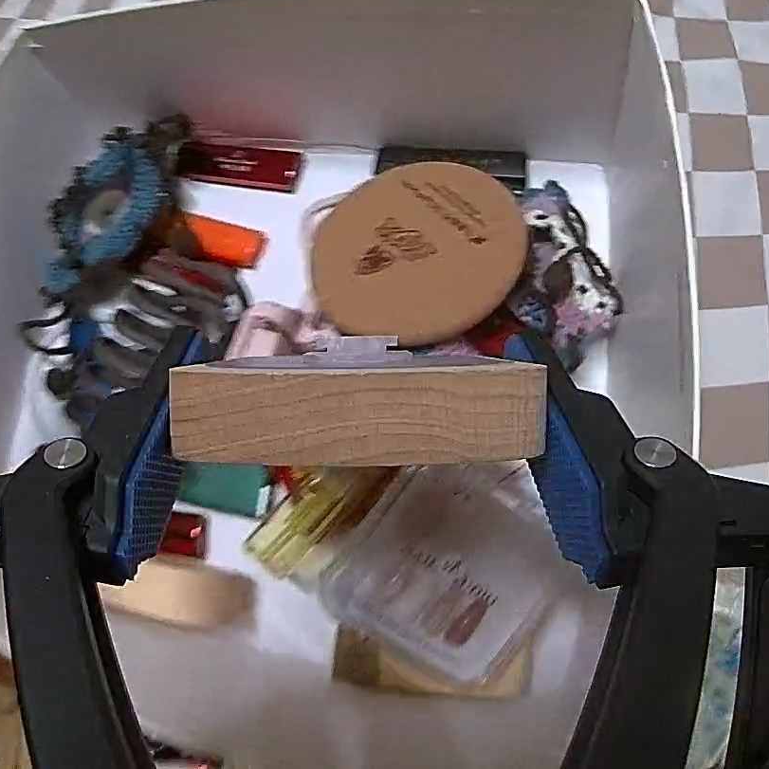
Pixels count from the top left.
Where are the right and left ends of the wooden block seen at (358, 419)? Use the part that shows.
(547, 409) and (169, 412)
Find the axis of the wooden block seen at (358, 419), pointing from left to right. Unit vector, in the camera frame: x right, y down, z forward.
x=1.00, y=-0.02, z=-0.06
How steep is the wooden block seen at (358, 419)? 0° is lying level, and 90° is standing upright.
6°
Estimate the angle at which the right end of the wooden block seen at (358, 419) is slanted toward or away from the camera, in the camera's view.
6° toward
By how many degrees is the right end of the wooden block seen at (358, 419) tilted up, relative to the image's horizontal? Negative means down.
0
